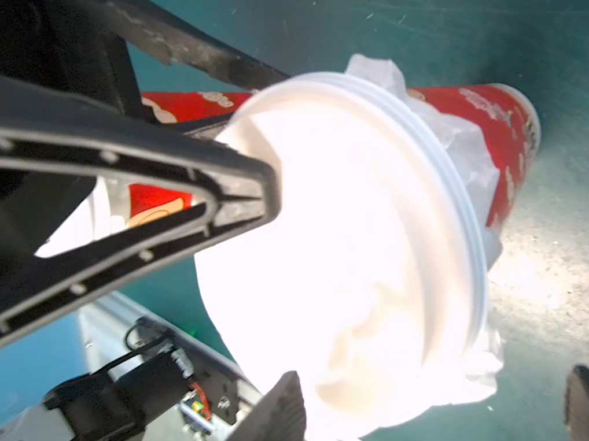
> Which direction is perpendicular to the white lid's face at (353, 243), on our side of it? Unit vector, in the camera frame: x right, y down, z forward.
(-0.69, 0.32, -0.65)
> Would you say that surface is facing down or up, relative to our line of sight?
down
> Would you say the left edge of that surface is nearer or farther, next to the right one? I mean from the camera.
farther
